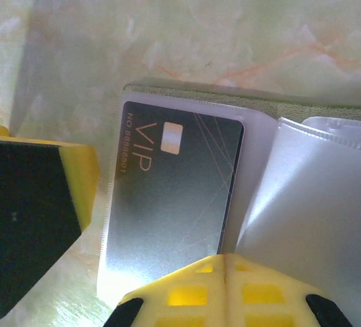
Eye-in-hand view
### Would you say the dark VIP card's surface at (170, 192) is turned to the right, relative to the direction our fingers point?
nope

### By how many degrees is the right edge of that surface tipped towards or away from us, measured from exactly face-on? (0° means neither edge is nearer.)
38 degrees towards

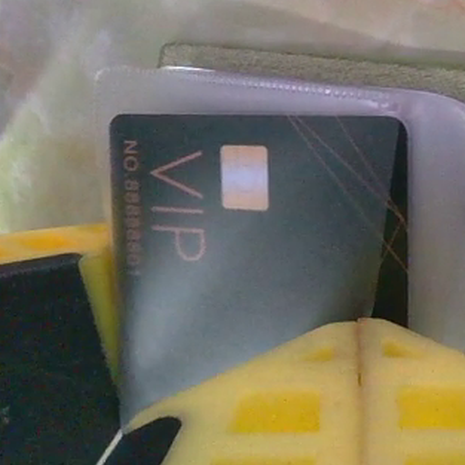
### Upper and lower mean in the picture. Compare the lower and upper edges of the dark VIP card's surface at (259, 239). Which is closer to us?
upper

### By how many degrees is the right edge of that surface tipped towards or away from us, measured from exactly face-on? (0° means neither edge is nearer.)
20 degrees towards

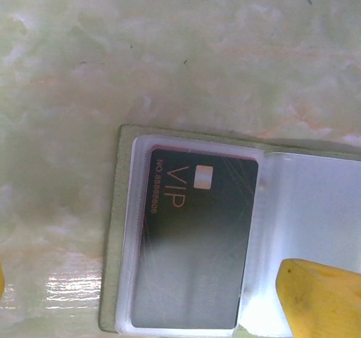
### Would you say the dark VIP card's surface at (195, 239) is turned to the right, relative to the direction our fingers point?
yep

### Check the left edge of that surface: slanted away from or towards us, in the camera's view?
towards

